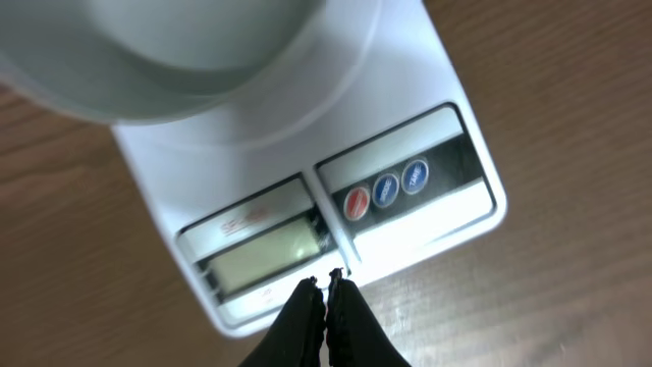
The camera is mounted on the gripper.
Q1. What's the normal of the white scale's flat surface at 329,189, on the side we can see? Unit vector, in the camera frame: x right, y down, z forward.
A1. (-0.04, 0.13, -0.99)

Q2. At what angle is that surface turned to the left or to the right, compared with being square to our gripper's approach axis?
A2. Left by 2°

